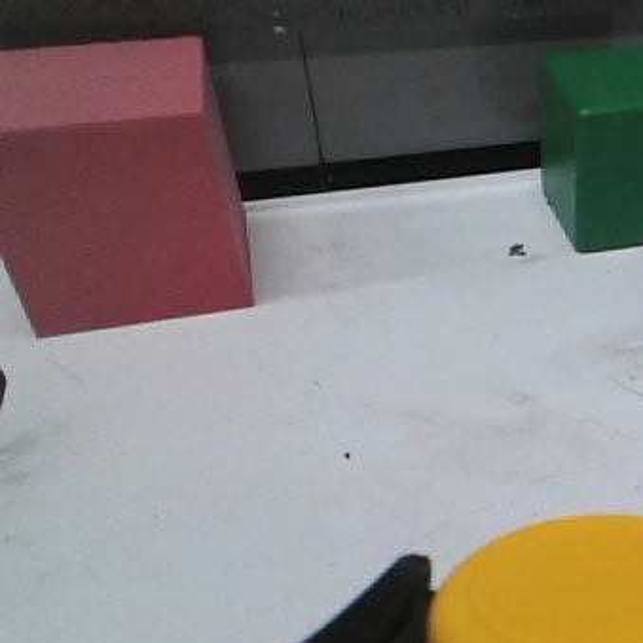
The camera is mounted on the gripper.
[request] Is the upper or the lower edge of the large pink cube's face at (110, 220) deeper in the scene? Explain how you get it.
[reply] Normal (right, down, forward): (0.07, 0.57, -0.82)
Result: lower
